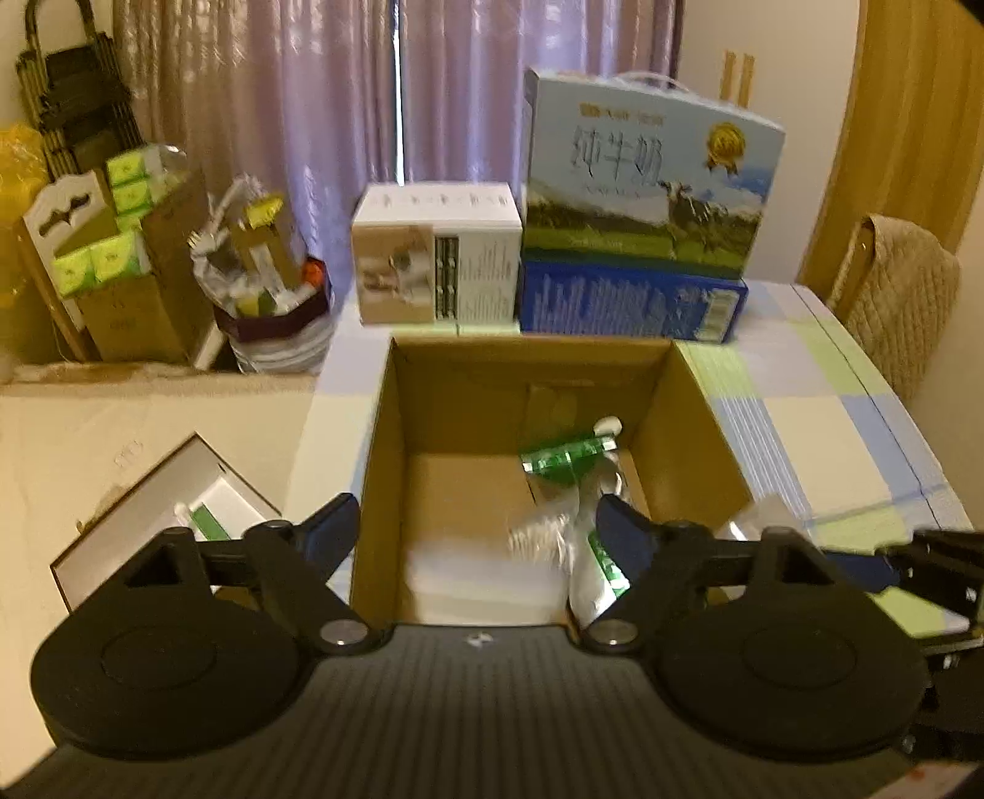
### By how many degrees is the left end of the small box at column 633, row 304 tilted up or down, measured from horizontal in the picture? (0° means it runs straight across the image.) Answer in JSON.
{"direction": "up", "degrees": 5}

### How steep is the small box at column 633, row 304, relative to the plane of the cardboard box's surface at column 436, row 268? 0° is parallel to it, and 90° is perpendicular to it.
4°.

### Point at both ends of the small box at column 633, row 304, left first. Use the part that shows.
column 520, row 295 and column 746, row 316

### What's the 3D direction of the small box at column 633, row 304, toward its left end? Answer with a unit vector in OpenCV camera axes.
[-1.00, -0.04, -0.05]

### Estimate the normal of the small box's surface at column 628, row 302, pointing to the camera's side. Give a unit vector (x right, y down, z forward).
[0.01, 0.69, -0.73]

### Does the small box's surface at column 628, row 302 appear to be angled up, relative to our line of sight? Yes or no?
No.

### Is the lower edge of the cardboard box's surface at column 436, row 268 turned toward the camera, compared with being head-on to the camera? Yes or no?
No.

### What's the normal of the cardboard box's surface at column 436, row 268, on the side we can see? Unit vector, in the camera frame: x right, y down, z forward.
[0.08, 0.70, -0.71]

